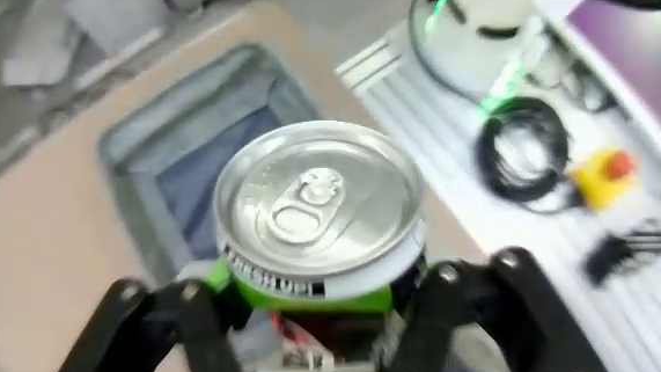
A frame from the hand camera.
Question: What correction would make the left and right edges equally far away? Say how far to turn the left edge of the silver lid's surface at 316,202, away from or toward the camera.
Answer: turn it 4° toward the camera

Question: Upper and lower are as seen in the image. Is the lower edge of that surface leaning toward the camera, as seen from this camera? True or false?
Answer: true

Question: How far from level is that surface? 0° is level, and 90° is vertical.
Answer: 17°

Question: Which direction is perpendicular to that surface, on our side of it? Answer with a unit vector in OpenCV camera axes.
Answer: [-0.04, -0.54, -0.84]

